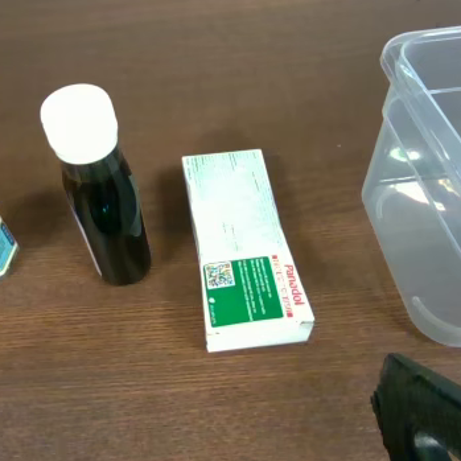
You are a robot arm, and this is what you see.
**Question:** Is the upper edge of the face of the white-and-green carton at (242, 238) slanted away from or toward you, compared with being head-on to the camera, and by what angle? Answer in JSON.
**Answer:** {"direction": "away", "degrees": 36}

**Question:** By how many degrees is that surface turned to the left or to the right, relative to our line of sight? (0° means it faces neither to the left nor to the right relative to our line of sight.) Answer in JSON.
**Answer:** {"direction": "right", "degrees": 2}

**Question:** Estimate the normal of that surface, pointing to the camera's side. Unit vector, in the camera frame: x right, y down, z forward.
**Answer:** x=0.00, y=-0.61, z=-0.79

